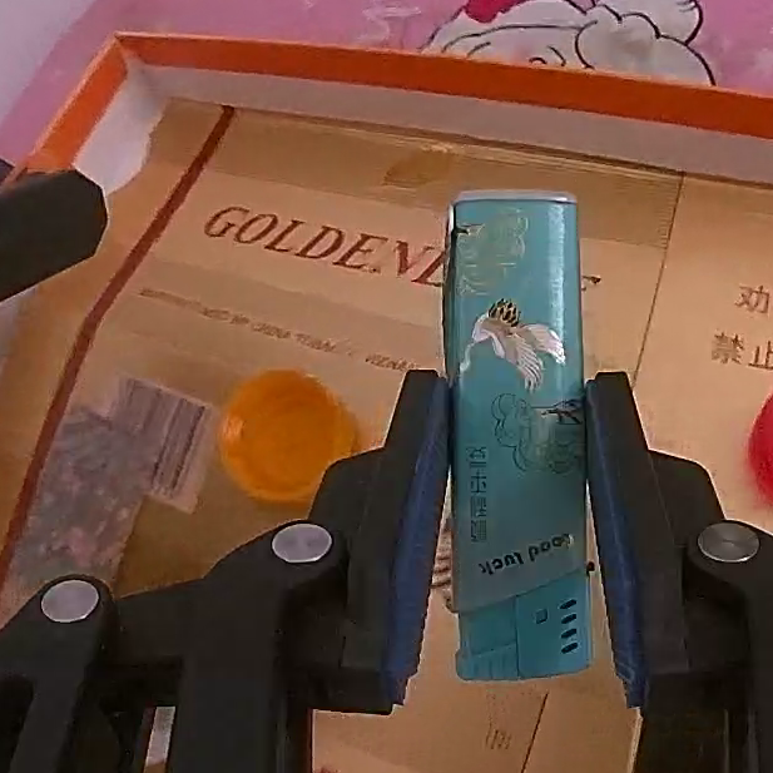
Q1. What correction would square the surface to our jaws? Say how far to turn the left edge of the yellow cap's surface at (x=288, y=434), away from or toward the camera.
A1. Turn it 9° toward the camera

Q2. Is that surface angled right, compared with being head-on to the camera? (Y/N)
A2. N

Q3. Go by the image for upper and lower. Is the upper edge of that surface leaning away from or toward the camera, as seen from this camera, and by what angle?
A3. 4° away from the camera

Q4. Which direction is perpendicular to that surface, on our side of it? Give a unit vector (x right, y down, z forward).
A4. x=-0.32, y=-0.12, z=-0.94

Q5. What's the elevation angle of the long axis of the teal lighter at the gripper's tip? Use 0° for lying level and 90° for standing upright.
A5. 12°

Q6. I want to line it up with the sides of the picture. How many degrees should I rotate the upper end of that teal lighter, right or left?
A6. 0°

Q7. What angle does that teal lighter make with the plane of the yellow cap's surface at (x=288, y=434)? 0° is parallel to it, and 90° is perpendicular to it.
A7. 4°

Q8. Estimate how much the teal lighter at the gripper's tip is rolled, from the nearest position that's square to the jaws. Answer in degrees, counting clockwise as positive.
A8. 0

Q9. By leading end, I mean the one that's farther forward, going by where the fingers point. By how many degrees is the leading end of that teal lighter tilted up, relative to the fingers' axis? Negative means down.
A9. 50

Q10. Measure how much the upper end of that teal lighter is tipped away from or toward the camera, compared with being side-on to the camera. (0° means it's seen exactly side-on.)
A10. 7° away from the camera

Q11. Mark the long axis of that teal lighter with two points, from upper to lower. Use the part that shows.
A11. (x=519, y=190) and (x=521, y=682)

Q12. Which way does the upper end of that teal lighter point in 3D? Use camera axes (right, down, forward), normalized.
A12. x=0.05, y=-0.98, z=0.18

